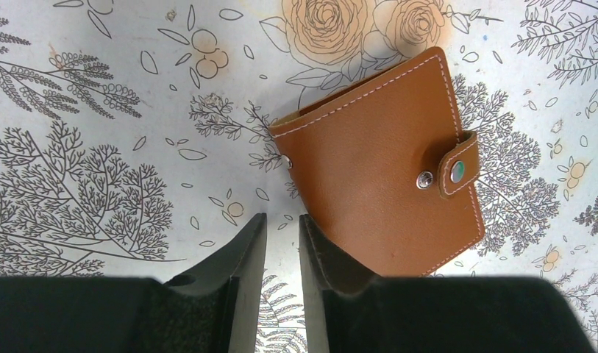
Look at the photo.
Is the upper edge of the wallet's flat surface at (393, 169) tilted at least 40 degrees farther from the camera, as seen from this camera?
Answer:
No
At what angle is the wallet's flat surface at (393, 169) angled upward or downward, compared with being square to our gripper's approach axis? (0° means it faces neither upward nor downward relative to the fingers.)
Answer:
Upward by 31 degrees
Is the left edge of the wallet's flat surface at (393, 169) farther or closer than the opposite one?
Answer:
Closer
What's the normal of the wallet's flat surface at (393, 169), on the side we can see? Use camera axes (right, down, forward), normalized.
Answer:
x=0.26, y=0.31, z=-0.92
